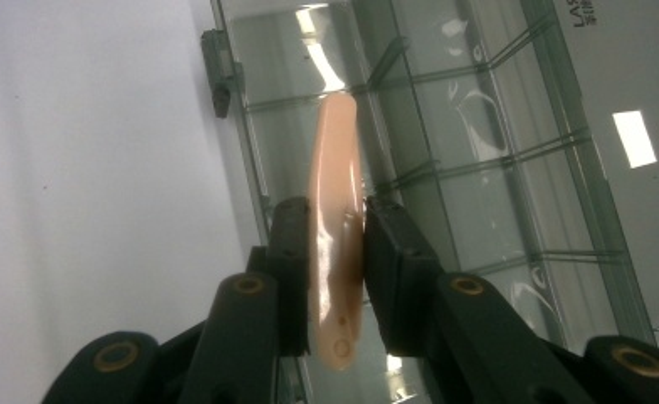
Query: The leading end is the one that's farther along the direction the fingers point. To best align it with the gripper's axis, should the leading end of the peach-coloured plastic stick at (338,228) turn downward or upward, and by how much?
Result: Turn it 71 deg down.
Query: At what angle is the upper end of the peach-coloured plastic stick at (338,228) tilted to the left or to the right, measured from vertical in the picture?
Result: 0 deg.
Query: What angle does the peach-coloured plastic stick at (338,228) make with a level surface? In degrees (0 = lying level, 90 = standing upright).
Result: 4 deg.
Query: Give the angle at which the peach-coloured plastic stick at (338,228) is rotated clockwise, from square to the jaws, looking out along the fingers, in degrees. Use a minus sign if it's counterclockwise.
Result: -1
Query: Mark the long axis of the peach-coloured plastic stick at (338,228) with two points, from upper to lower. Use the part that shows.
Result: (337,93) and (338,369)
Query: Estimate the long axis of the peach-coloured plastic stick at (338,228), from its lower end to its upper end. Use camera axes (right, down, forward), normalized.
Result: (-0.01, -1.00, 0.03)
